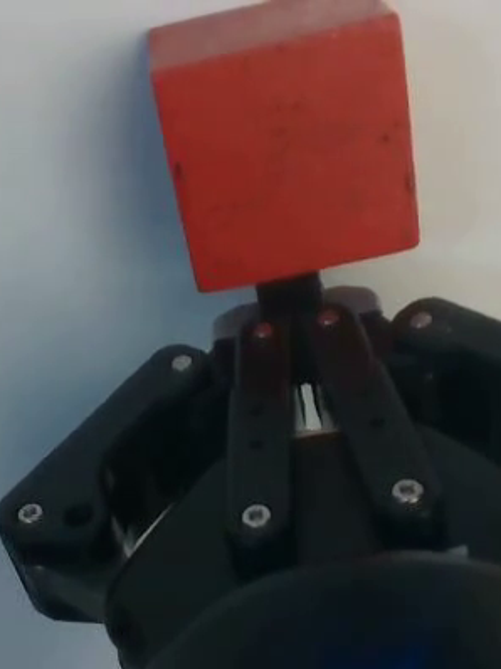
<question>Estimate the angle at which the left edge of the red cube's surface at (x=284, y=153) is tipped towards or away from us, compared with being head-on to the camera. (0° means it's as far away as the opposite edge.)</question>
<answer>0 degrees</answer>
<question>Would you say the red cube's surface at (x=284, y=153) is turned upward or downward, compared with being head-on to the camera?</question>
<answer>down</answer>
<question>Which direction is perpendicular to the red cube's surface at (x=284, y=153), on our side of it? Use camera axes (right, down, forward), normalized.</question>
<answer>(-0.03, 0.41, -0.91)</answer>
